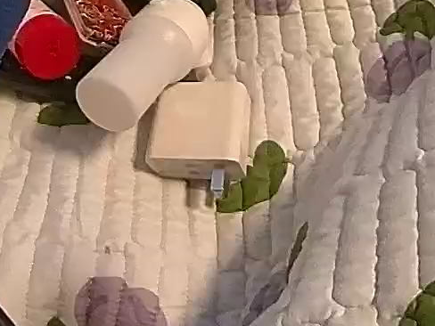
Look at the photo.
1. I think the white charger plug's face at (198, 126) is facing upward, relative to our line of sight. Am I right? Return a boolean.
True
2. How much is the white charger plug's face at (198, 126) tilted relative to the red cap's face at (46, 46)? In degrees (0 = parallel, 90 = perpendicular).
64°
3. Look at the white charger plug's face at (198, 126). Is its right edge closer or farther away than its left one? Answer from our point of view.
Closer
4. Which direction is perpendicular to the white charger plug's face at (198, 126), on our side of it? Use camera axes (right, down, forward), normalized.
[-0.12, -0.38, -0.92]
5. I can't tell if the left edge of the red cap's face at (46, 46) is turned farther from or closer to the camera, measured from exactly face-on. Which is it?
Closer
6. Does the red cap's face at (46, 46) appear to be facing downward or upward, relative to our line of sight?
Down
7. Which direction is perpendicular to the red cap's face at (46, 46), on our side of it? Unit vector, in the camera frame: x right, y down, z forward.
[0.60, 0.37, -0.71]
